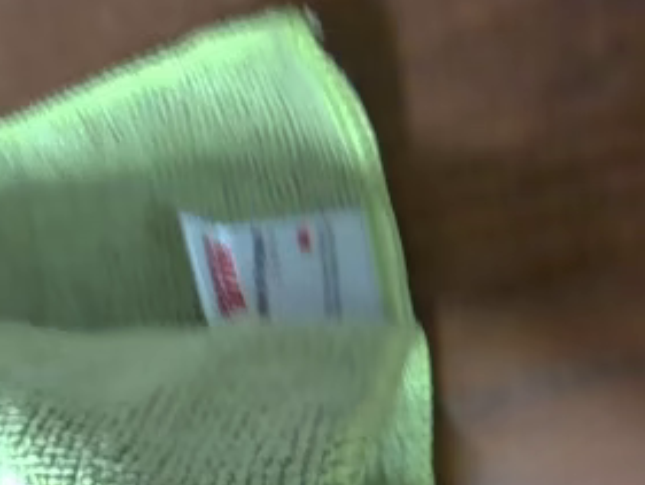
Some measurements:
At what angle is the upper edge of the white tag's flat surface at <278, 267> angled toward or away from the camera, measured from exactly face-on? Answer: 5 deg away
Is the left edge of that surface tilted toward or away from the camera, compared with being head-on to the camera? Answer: away
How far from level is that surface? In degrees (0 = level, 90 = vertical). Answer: 4 deg
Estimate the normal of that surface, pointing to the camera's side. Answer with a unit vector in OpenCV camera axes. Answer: (-0.31, -0.12, -0.94)
